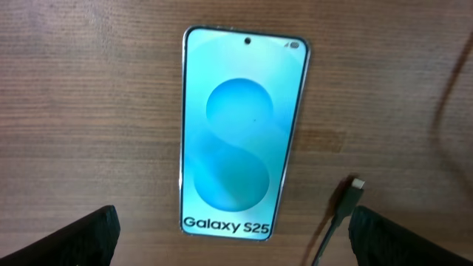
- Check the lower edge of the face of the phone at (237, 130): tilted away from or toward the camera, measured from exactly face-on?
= Away
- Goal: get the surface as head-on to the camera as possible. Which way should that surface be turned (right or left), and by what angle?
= 0 degrees
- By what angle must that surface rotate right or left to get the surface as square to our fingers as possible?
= 0 degrees
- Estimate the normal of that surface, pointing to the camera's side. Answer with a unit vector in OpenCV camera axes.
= x=0.00, y=0.36, z=-0.93
